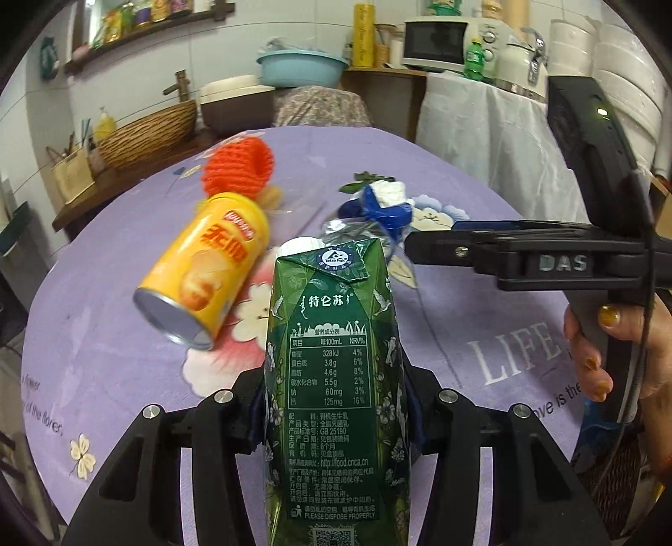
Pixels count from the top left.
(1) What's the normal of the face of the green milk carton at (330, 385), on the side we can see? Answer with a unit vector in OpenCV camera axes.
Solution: [-0.08, -0.55, -0.83]
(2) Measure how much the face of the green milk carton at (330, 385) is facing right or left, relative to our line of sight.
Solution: 6° left
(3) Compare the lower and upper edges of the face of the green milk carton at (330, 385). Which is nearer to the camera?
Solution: The lower edge
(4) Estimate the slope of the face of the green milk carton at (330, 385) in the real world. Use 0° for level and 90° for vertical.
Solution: 13°
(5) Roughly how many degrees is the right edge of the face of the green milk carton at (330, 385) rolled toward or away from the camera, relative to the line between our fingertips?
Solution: 5° toward the camera
